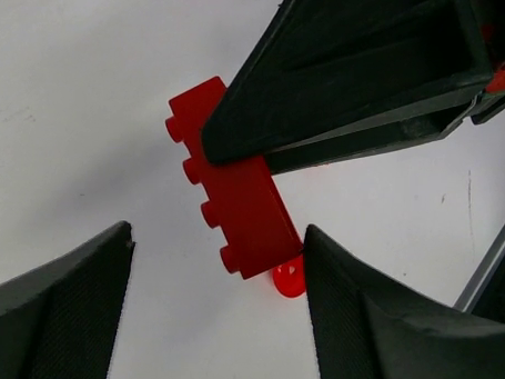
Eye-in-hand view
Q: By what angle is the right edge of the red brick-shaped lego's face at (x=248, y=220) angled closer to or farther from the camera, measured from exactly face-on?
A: Closer by 8 degrees.
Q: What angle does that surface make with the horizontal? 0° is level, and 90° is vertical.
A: 38 degrees.
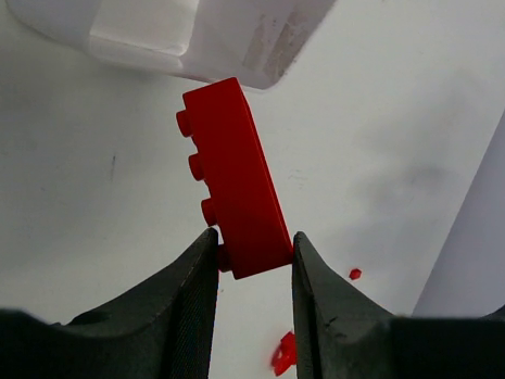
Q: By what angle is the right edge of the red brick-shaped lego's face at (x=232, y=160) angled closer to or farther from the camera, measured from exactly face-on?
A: Closer by 3 degrees.
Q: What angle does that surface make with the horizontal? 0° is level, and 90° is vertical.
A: 54 degrees.
